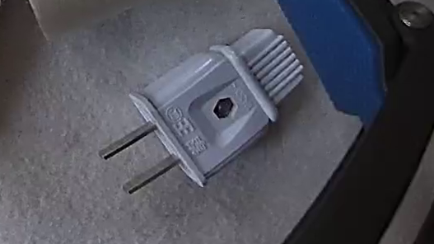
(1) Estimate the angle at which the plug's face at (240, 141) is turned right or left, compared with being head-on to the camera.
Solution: right by 28 degrees
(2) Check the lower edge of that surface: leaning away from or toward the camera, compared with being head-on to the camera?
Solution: away
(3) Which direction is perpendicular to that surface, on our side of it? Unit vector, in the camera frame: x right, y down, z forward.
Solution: x=0.42, y=0.13, z=-0.90
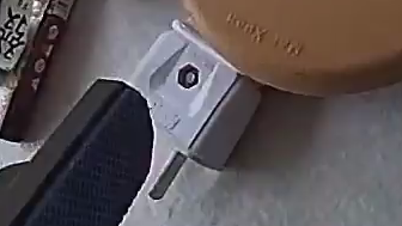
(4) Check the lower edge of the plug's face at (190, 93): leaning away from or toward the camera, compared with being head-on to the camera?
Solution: toward
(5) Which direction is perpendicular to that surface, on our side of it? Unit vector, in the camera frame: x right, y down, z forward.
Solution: x=-0.38, y=-0.20, z=-0.90
